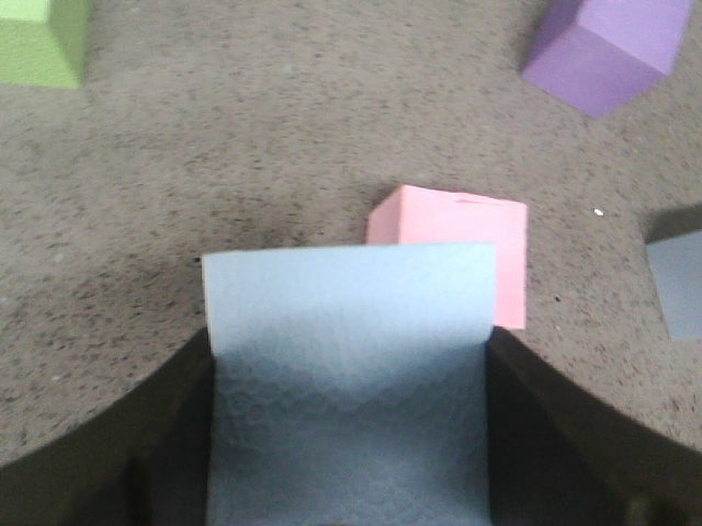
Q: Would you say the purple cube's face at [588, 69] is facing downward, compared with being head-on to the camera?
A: yes
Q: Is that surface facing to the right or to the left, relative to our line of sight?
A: to the left
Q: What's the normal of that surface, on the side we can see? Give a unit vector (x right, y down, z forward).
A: (-0.40, 0.89, -0.23)
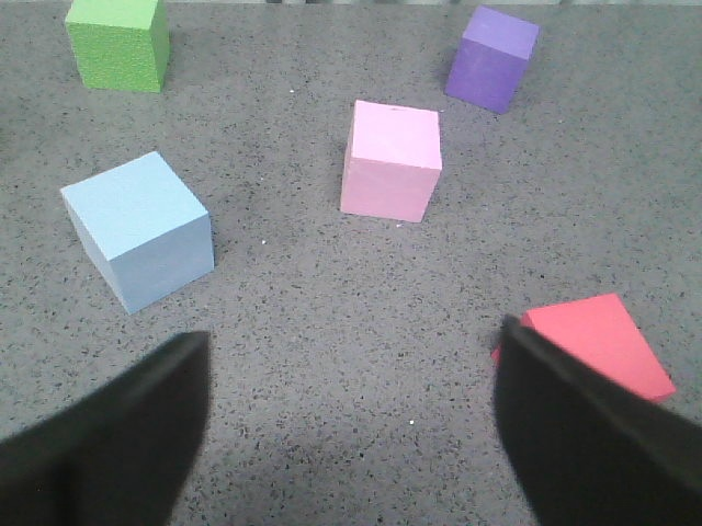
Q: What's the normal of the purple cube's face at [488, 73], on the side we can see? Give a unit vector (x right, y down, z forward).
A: (-0.38, 0.74, -0.56)
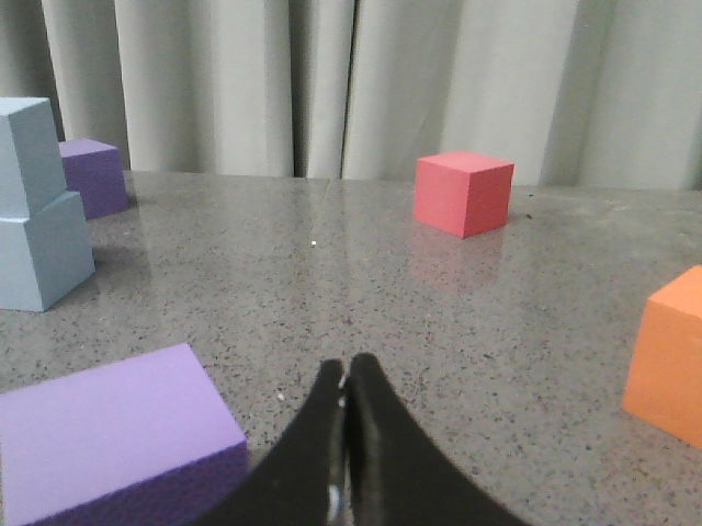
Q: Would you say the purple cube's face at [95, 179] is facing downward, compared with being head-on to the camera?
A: yes
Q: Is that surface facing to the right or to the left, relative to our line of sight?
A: to the right
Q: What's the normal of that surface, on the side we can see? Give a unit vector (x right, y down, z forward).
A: (0.79, 0.26, -0.56)
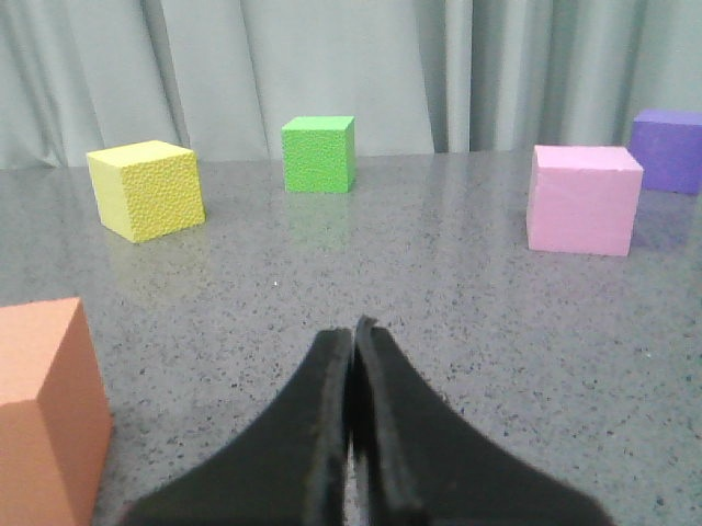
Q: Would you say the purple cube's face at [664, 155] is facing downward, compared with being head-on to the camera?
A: yes
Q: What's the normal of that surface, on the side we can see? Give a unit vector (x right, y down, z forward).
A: (-0.57, 0.38, -0.73)
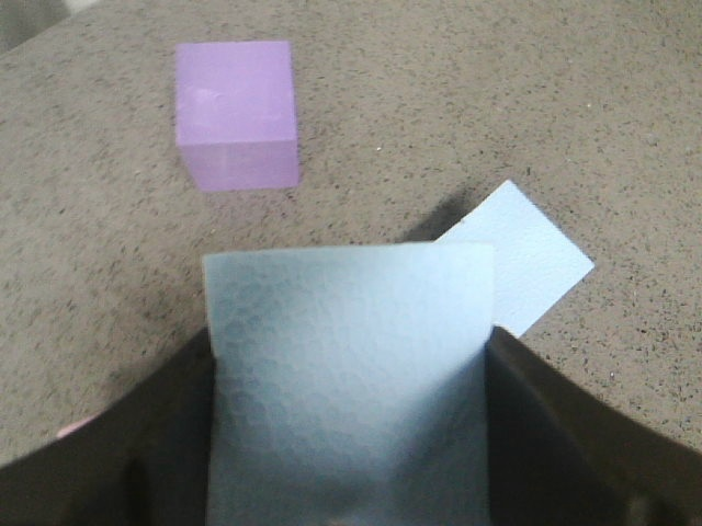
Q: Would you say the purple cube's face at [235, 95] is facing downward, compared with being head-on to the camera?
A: no
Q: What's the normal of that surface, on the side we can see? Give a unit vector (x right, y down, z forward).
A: (0.08, -0.27, -0.96)
